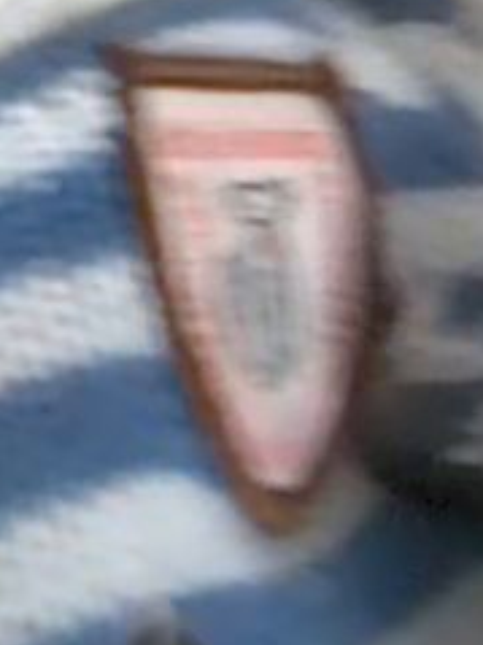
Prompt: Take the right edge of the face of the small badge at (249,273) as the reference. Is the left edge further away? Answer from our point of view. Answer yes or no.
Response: No.

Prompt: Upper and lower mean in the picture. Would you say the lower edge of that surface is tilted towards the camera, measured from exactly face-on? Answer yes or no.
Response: Yes.

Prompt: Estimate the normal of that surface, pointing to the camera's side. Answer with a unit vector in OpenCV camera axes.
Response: (0.70, -0.18, -0.69)

